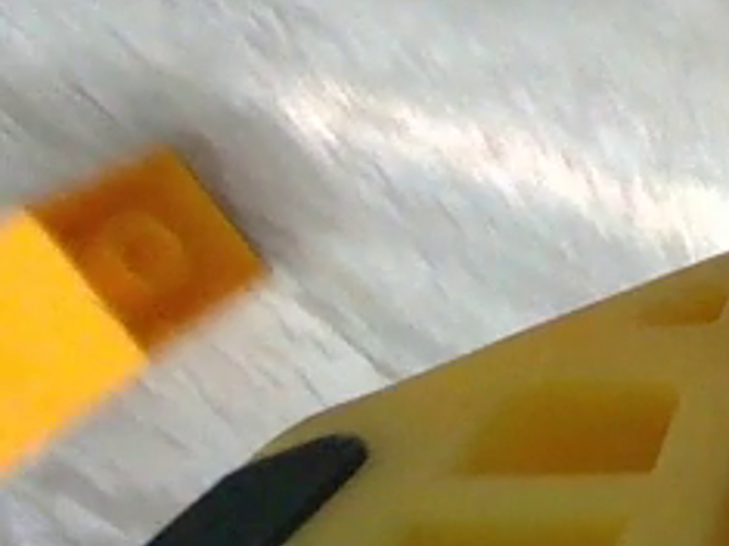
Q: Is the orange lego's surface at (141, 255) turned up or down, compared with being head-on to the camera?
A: up
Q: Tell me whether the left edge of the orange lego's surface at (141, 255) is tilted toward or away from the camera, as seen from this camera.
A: toward the camera
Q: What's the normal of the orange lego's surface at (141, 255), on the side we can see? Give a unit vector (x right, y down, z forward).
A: x=0.65, y=-0.47, z=-0.60
